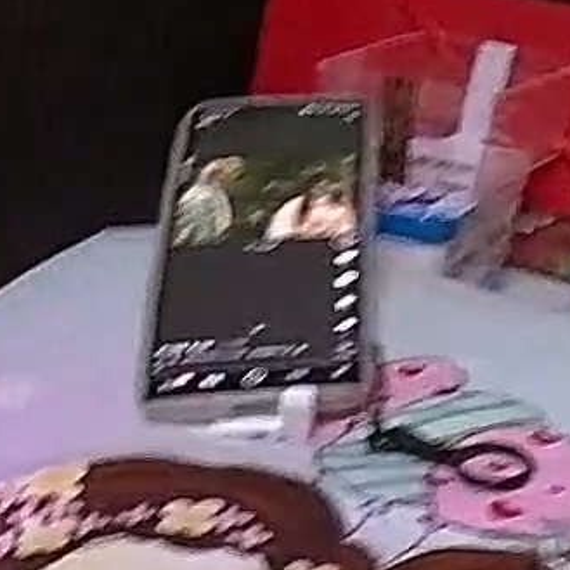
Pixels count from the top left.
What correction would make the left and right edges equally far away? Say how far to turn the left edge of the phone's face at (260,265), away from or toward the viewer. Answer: turn it 1° toward the viewer
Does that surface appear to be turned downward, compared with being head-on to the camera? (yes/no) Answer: no
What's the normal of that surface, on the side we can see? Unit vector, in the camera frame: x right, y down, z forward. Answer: (0.00, -0.68, -0.73)
